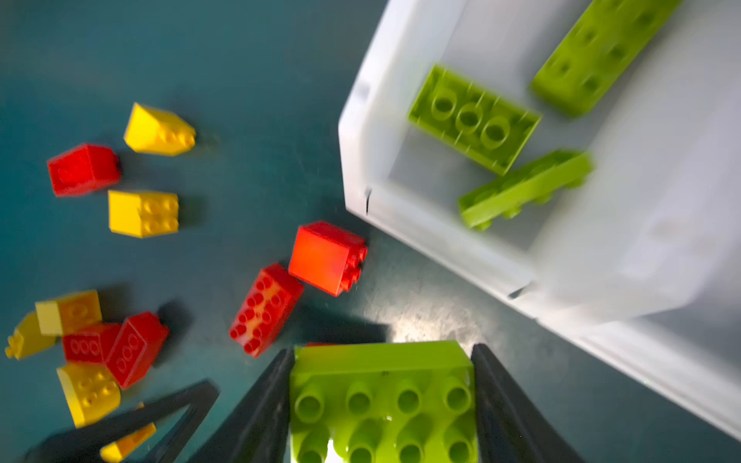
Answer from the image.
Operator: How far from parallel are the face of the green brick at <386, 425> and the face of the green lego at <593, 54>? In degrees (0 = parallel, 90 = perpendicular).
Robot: 22 degrees.
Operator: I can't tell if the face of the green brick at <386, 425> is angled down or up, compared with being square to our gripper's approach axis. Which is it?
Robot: Up.
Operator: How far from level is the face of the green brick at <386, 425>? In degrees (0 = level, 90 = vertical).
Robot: 21 degrees.
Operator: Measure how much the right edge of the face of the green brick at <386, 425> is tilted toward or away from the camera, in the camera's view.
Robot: Away by 6 degrees.
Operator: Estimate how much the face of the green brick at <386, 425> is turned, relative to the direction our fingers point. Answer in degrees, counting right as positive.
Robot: 2
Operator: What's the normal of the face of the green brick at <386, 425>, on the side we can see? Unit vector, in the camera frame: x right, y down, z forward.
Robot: (0.04, 0.01, -1.00)
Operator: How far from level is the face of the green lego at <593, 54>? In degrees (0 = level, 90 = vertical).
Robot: 2 degrees.
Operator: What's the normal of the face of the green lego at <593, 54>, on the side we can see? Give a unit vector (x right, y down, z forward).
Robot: (-0.32, 0.15, -0.94)
